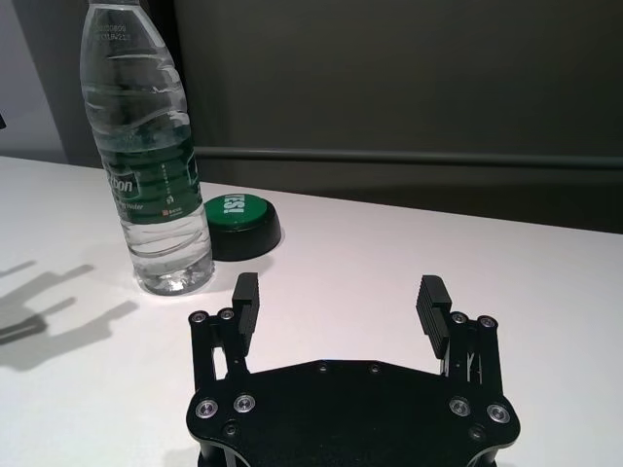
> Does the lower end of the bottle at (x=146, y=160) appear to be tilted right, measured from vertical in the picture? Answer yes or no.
Yes.
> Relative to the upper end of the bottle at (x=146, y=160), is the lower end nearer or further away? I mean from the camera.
Further away.
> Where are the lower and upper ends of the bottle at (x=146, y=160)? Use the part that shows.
(x=181, y=293) and (x=105, y=0)
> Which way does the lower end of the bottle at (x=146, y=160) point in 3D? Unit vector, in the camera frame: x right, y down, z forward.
(0.04, 0.87, 0.49)
